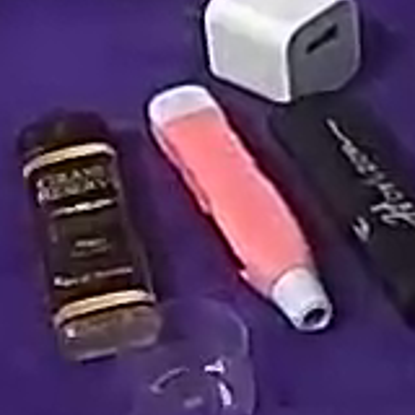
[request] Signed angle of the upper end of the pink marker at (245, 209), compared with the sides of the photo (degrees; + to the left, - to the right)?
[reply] 33
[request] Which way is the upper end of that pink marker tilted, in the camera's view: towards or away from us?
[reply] away from us
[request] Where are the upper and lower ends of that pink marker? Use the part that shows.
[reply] (167, 90) and (323, 329)
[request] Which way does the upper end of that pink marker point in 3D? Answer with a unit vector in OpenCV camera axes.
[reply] [-0.36, -0.58, 0.73]
